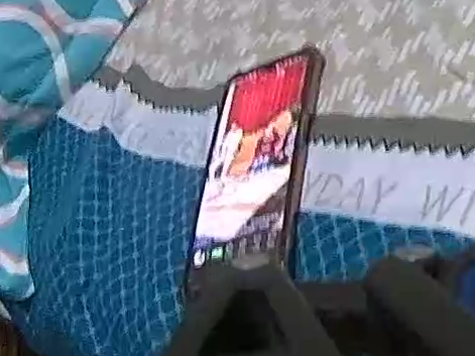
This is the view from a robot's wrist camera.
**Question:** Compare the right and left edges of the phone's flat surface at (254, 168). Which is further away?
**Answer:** The left edge.

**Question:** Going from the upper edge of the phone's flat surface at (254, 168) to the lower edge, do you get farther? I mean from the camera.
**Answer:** Nope.

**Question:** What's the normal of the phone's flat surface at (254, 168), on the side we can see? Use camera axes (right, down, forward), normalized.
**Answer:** (-0.63, -0.55, -0.55)

